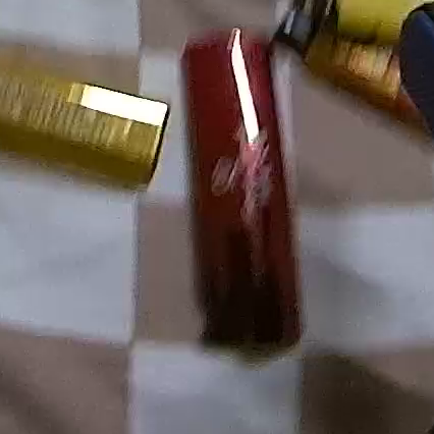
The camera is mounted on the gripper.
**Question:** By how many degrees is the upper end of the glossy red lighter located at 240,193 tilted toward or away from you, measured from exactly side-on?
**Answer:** 1 degree toward.

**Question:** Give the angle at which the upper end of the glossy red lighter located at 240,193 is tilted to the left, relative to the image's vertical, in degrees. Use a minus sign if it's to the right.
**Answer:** 5

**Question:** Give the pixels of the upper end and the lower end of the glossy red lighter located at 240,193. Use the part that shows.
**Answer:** 224,31 and 253,351

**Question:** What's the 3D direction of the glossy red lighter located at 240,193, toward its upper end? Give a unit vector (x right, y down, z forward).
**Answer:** x=-0.09, y=-0.99, z=-0.06

